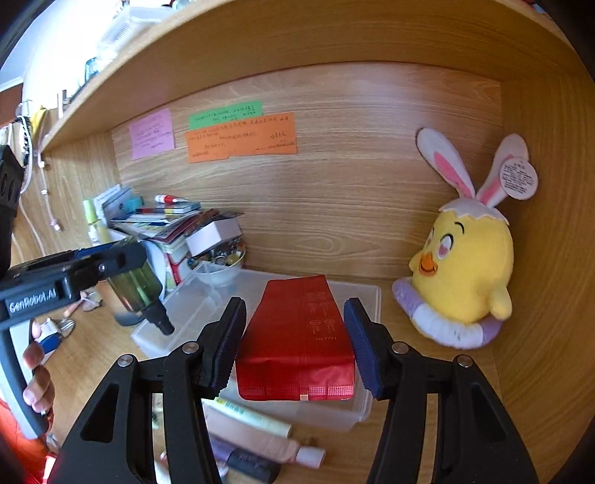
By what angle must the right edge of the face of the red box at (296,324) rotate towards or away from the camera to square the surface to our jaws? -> Turn it 4° away from the camera.
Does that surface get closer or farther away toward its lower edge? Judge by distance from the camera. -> Closer.
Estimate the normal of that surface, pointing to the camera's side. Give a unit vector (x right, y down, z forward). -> x=-0.06, y=-0.99, z=-0.15
